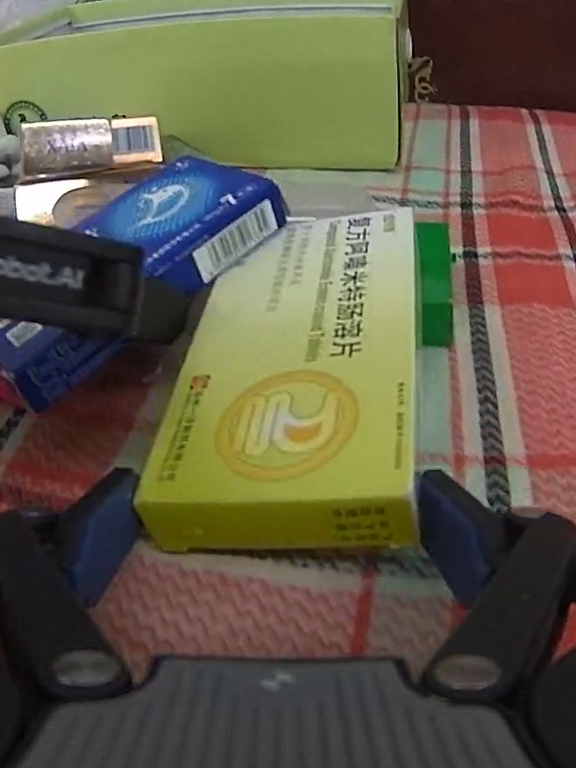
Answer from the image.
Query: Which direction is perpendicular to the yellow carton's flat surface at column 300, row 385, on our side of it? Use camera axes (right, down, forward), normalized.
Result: [-0.22, -0.70, -0.68]
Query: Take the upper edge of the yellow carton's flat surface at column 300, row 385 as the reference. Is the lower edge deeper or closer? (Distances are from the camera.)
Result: Closer
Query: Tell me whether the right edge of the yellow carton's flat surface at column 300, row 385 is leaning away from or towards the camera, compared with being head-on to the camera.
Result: Towards
